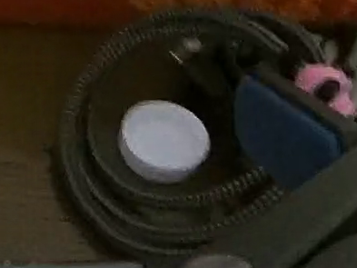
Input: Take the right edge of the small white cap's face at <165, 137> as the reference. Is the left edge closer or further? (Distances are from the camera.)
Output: closer
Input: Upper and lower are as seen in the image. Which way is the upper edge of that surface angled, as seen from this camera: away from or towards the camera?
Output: away
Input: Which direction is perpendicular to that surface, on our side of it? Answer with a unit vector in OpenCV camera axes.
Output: x=0.24, y=-0.59, z=-0.77
